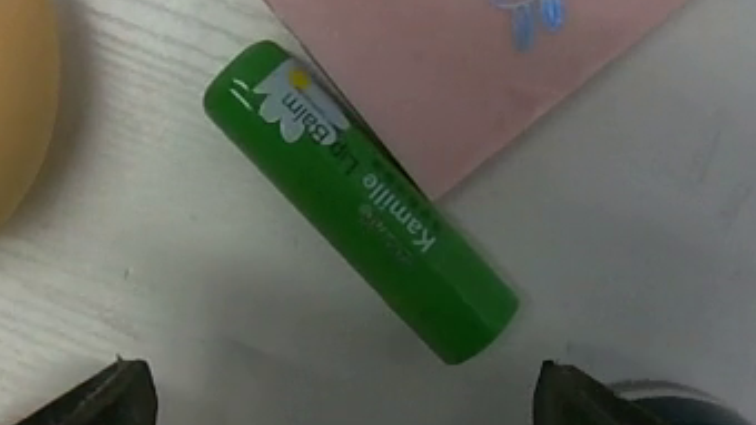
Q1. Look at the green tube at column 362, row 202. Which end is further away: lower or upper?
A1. lower

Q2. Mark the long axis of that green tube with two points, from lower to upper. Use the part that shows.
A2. column 491, row 343 and column 232, row 60

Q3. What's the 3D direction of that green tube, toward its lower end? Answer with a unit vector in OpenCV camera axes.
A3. [0.66, 0.73, 0.16]

